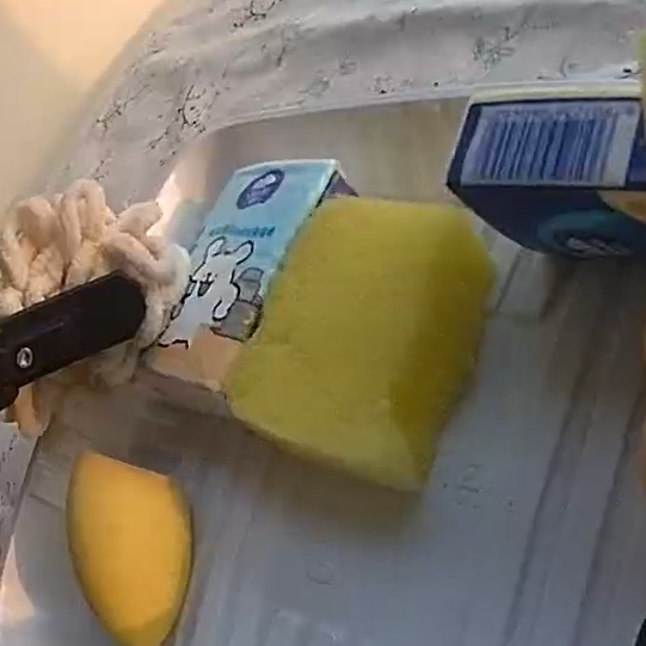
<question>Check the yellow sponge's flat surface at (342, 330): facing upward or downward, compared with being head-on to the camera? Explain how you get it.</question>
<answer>Normal (right, down, forward): (-0.56, -0.46, -0.69)
Result: Upward</answer>
